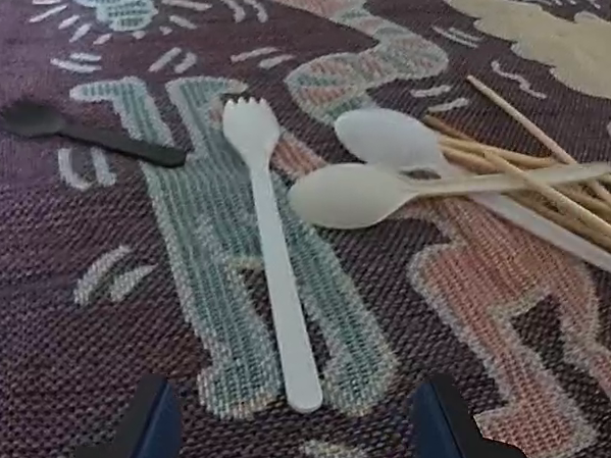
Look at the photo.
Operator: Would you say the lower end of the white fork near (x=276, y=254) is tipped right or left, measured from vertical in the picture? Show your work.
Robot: Ends: lower (x=307, y=412); upper (x=246, y=96)
Result: Right.
